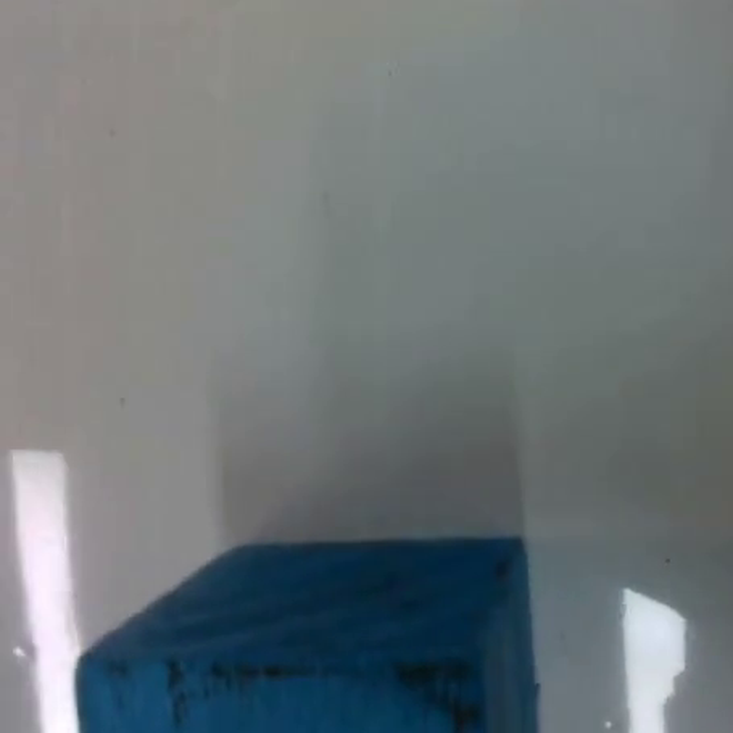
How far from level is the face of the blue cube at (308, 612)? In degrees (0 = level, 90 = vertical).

89 degrees

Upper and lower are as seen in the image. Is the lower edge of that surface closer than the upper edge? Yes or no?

yes

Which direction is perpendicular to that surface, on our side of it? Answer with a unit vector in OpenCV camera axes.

x=-0.07, y=-0.99, z=-0.08

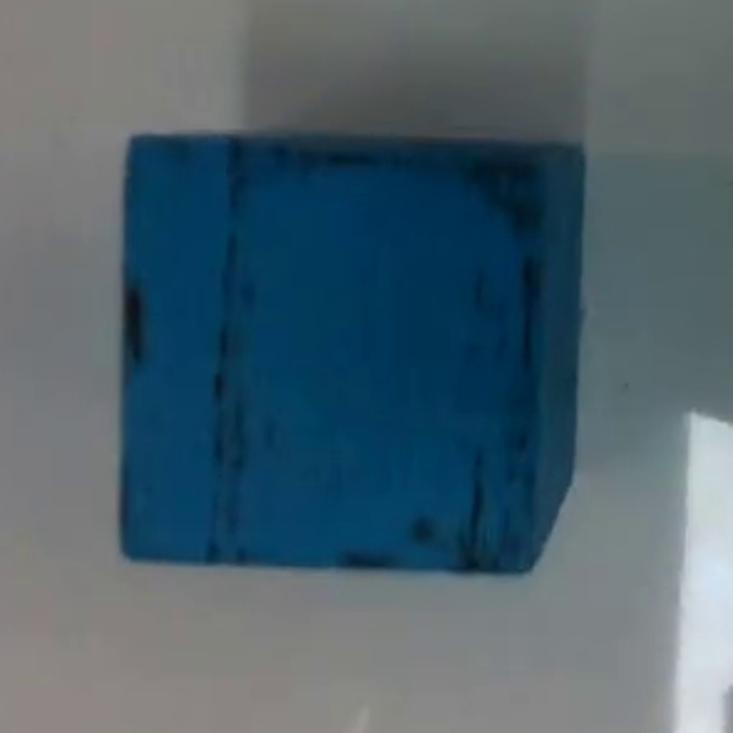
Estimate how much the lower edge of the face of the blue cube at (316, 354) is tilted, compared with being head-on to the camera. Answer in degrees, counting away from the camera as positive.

6

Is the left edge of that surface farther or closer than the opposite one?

farther

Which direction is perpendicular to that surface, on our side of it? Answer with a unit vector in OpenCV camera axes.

x=-0.23, y=0.11, z=-0.97

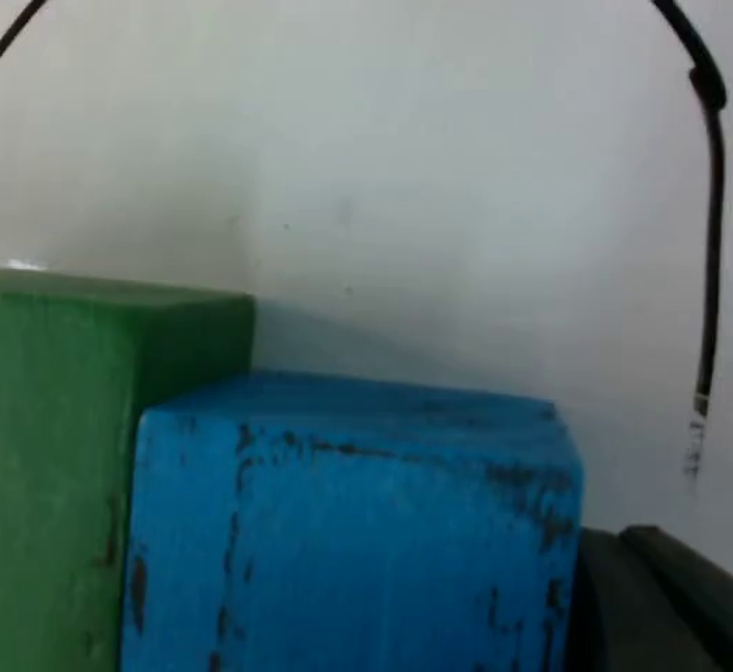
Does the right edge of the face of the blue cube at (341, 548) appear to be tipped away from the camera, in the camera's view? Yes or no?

no

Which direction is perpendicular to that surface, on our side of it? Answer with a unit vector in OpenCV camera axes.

x=-0.15, y=0.01, z=-0.99

